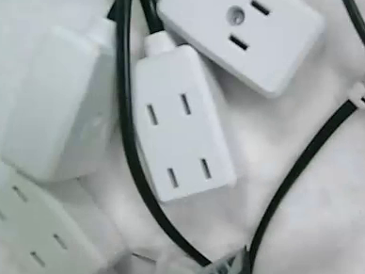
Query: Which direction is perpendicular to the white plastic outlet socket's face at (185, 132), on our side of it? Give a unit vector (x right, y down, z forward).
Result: x=-0.29, y=0.19, z=-0.94
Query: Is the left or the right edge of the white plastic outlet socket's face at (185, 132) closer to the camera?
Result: Right.
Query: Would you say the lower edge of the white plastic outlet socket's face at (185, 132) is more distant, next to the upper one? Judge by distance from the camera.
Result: Yep.
